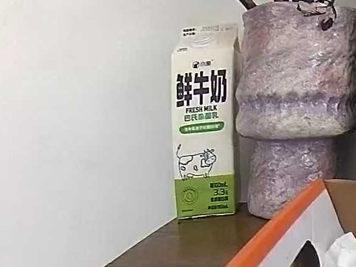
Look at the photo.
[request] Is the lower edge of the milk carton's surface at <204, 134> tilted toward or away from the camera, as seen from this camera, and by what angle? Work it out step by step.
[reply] Normal (right, down, forward): [-0.24, 0.07, -0.97]
Result: 4 degrees away from the camera
